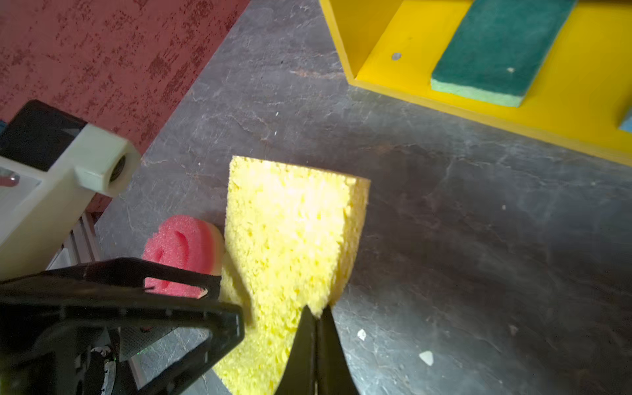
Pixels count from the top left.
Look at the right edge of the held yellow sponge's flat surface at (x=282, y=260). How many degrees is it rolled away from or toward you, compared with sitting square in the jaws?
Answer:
toward by 39 degrees
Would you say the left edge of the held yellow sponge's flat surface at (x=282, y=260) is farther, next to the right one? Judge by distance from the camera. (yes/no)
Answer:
yes
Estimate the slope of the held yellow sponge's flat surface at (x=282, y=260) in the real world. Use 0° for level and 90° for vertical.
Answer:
22 degrees
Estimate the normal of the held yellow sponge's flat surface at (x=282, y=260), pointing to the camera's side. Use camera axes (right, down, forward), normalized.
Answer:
[-0.60, 0.01, -0.80]
